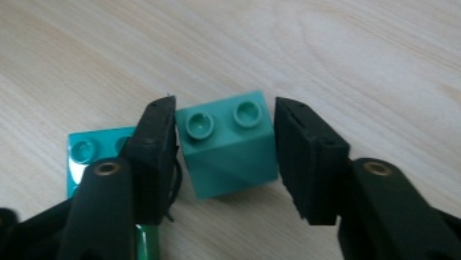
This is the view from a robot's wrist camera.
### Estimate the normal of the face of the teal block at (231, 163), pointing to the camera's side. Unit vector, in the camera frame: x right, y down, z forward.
[0.25, 0.44, -0.86]

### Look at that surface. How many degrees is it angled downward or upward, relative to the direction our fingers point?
3° down

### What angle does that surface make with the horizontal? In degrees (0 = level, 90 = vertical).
37°

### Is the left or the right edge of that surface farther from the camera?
Right

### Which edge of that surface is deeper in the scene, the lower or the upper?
Lower

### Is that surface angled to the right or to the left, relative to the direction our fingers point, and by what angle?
9° right

